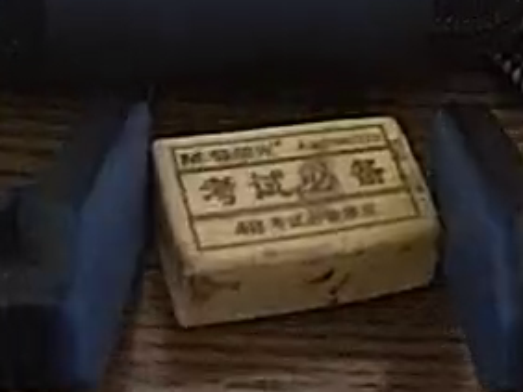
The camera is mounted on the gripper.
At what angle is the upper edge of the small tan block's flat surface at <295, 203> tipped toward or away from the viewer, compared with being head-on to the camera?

Away by 36°

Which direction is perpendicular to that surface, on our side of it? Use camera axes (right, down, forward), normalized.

(0.03, -0.58, -0.81)

